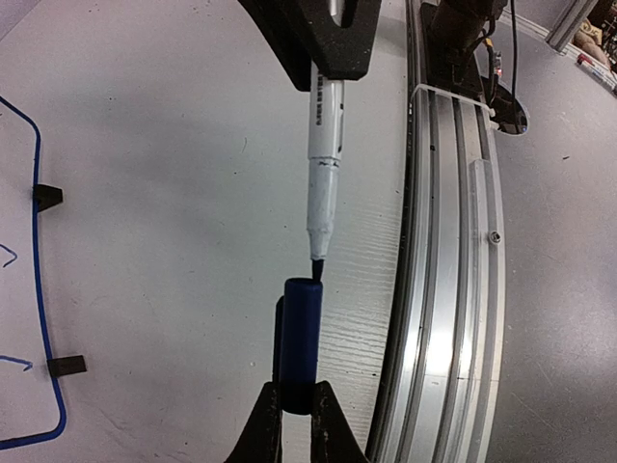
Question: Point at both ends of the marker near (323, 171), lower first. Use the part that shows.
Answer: (317, 280) and (328, 63)

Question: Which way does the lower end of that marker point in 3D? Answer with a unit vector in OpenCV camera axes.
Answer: [-0.06, 0.99, 0.12]

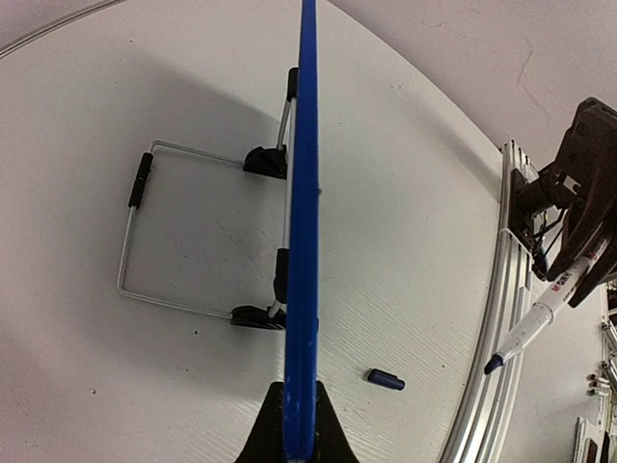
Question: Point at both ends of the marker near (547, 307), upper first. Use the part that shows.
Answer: (602, 234) and (484, 372)

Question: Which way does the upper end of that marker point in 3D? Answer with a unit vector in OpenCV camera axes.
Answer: [0.87, -0.37, 0.33]

